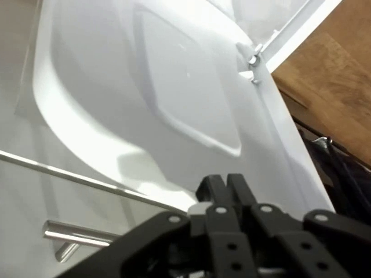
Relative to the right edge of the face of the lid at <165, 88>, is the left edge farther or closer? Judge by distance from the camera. closer
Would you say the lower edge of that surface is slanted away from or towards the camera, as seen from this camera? towards the camera
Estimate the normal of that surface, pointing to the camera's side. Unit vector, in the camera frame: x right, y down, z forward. x=0.63, y=-0.57, z=-0.53
